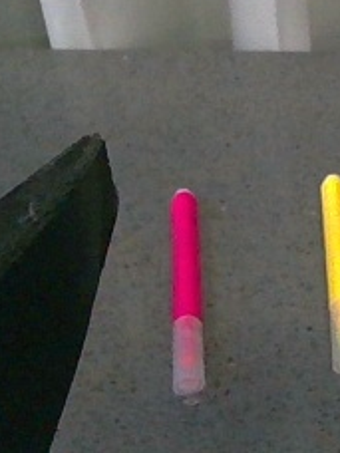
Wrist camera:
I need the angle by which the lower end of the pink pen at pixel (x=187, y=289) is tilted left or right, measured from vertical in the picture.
2 degrees right
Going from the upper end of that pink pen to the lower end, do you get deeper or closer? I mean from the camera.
closer
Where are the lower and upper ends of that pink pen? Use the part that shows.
(x=190, y=396) and (x=184, y=189)
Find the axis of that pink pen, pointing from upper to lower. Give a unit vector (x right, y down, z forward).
[0.03, 0.75, -0.66]
